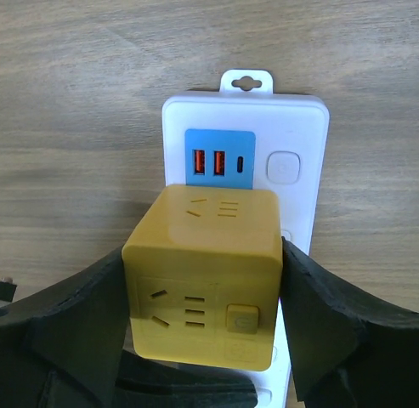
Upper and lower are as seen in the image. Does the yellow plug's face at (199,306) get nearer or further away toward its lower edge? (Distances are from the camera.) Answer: Further away
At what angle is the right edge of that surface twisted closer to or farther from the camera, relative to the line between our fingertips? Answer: 7° closer
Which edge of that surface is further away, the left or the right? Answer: Left
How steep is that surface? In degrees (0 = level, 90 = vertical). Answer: 4°
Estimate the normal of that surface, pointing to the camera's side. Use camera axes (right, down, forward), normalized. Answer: (-0.15, 0.37, -0.92)
